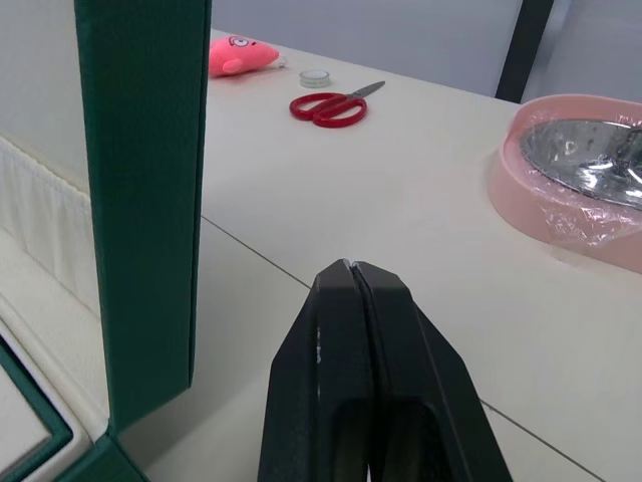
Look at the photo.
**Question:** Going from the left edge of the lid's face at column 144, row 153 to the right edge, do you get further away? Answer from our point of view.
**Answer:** yes

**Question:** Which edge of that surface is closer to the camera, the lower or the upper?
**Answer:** upper

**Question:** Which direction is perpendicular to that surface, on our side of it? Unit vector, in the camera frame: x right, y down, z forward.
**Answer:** (0.68, 0.41, -0.61)

